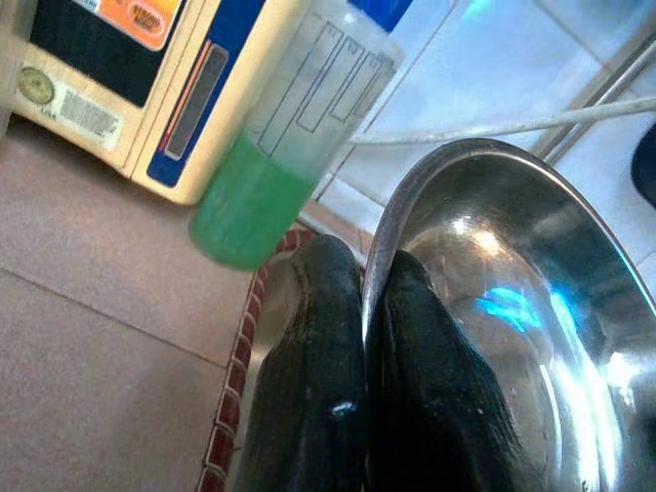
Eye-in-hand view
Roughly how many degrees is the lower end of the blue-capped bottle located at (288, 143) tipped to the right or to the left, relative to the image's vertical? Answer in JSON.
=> {"direction": "left", "degrees": 31}
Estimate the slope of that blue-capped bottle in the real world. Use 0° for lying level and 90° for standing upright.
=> 86 degrees.
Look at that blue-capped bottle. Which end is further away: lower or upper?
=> Lower.
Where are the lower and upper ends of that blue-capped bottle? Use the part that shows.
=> (217, 262) and (365, 14)
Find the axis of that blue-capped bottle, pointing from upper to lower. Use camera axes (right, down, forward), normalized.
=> (-0.54, 0.74, 0.41)
